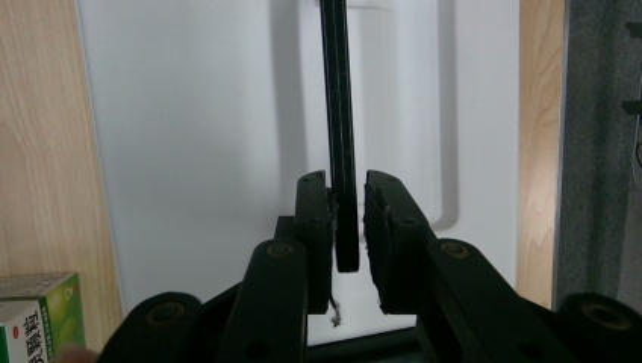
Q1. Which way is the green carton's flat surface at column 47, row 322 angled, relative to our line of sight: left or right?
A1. Right

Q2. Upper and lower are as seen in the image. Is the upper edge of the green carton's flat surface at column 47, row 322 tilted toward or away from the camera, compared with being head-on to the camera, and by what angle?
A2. Away by 1°

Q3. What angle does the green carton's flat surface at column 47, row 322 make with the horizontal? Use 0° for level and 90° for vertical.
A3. 89°

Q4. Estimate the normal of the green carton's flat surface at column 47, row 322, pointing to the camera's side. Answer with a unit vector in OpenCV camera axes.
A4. x=0.98, y=-0.06, z=0.18

